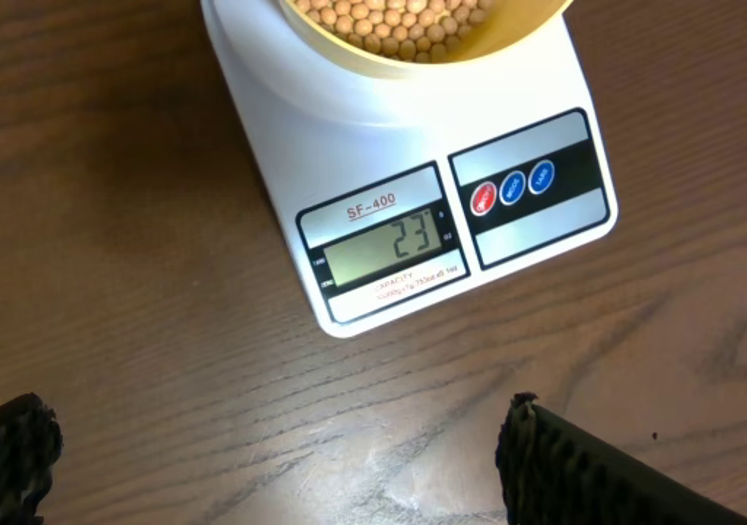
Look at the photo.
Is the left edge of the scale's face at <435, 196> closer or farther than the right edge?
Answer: Closer.
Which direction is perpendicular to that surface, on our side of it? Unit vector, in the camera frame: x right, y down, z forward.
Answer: [0.27, 0.12, -0.96]
